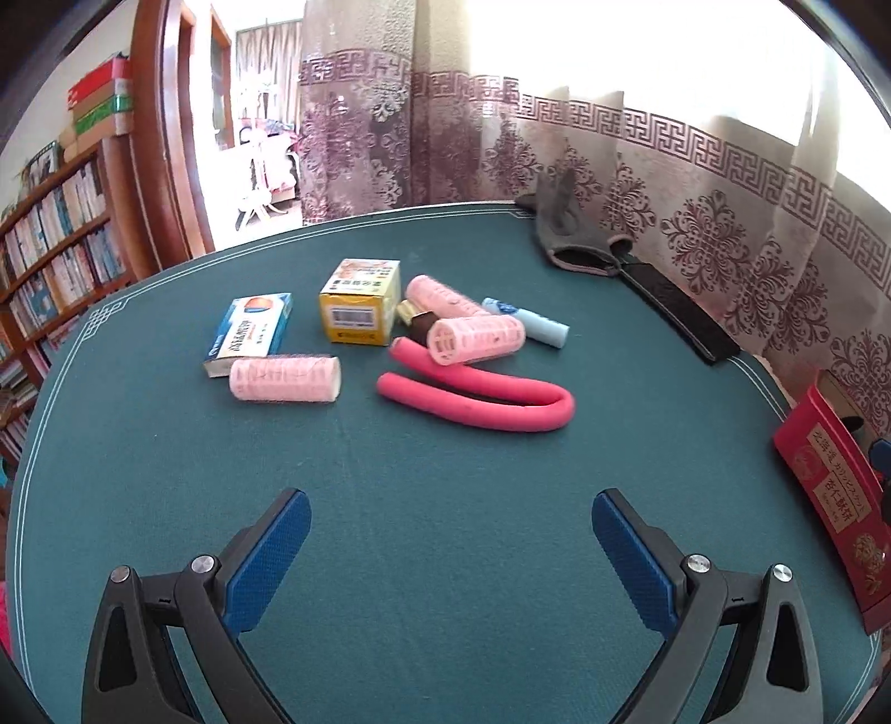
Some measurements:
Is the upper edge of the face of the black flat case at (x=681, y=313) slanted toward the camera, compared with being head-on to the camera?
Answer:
No.
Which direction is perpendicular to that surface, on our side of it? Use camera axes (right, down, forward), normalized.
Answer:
[0.02, -0.71, -0.71]
